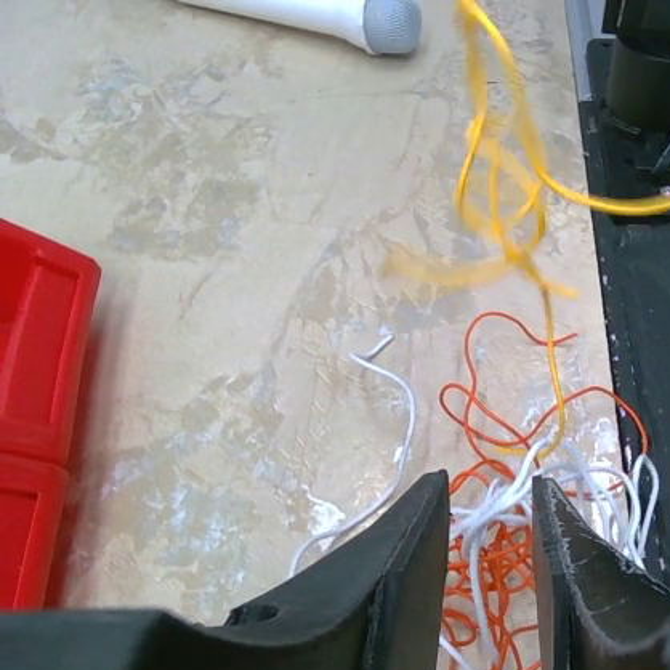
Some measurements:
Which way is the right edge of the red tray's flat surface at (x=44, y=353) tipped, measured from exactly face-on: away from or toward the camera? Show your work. Normal (right, down, forward): x=0.55, y=-0.57, z=-0.62
Result: away
